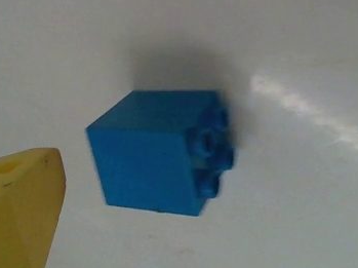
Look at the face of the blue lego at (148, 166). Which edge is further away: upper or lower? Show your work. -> Normal (right, down, forward): [-0.43, 0.48, -0.76]
Result: The lower edge.
